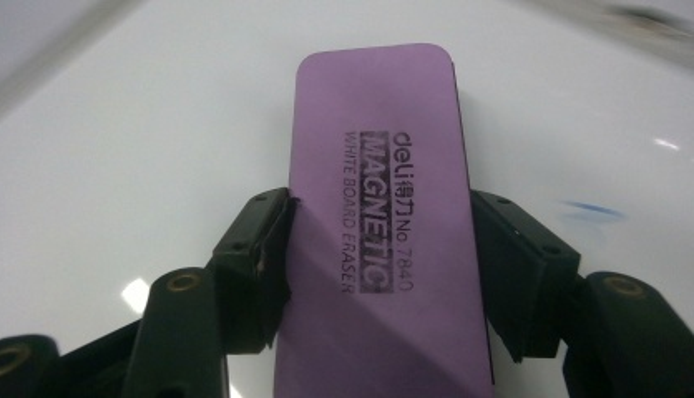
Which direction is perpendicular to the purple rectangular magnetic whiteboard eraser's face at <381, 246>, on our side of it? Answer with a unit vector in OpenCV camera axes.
[-0.11, -0.33, -0.94]
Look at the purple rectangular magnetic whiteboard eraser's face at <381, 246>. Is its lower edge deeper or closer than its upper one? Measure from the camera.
Closer
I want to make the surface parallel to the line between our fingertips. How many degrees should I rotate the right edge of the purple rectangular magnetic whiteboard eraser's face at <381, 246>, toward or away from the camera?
Turn it 7 deg away from the camera
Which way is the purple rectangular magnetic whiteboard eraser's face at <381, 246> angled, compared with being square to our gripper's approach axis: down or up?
Up
